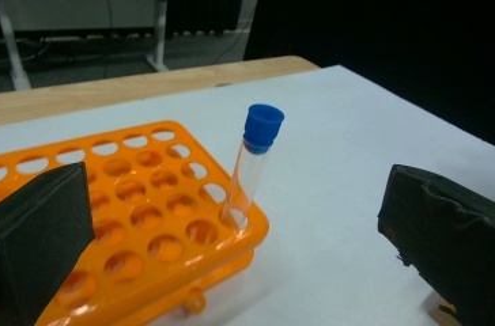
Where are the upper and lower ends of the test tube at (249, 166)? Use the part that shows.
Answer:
(269, 105) and (230, 227)
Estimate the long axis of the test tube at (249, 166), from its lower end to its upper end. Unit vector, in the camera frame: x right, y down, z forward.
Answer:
(0.23, -0.75, -0.62)
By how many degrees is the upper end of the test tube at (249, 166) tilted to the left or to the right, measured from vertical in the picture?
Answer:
18° right
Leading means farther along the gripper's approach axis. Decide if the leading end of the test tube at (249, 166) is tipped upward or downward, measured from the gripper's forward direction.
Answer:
down
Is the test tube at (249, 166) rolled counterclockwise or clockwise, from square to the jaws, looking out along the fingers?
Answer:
CW
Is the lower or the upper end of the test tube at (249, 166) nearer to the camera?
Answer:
upper
